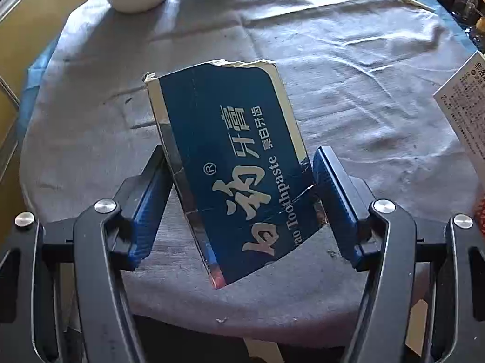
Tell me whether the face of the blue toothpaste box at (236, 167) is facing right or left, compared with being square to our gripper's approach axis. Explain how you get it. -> Normal (right, down, forward): (0.27, 0.06, -0.96)
Fingers: (-0.01, -0.59, 0.81)
Result: right
